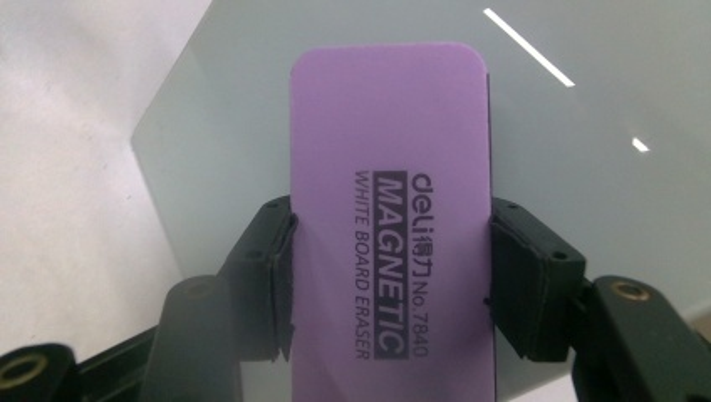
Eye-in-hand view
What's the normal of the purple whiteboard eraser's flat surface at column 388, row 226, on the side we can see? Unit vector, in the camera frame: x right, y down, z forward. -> [-0.11, -0.03, -0.99]
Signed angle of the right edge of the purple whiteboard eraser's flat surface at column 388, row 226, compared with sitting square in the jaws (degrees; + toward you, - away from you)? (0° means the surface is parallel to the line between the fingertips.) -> 7
